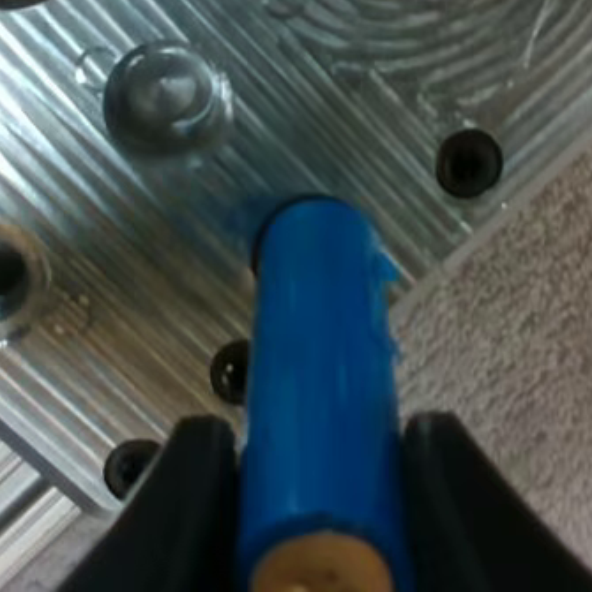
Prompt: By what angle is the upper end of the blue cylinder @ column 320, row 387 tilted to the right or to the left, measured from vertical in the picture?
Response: left by 2 degrees

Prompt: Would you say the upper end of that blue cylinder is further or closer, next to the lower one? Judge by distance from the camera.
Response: further

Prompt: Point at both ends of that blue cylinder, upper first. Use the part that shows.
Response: column 314, row 199 and column 328, row 591

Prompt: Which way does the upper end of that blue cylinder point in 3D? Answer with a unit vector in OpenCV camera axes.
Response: x=0.00, y=-0.49, z=0.87

